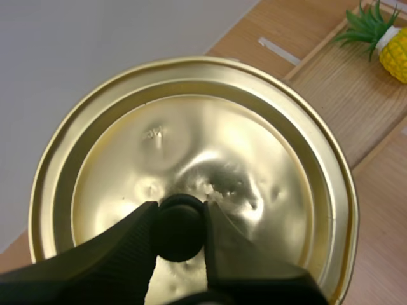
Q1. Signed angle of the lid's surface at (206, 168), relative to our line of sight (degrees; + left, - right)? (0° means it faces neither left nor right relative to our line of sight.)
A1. 4

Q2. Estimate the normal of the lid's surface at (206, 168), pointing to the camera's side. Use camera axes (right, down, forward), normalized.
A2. [-0.09, -0.03, -1.00]

